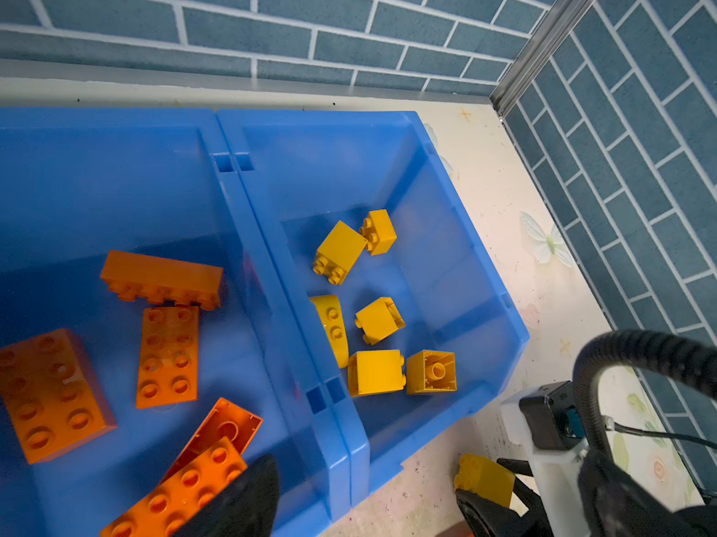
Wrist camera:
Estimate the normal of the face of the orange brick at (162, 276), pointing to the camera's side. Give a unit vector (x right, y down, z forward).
x=0.20, y=-0.41, z=-0.89
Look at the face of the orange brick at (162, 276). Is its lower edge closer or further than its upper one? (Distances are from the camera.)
closer
